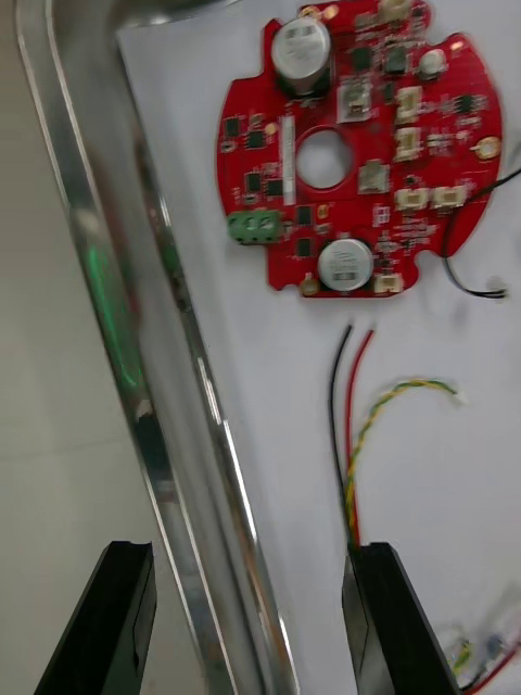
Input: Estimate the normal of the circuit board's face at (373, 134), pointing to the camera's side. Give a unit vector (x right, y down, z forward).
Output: (-0.19, 0.20, -0.96)
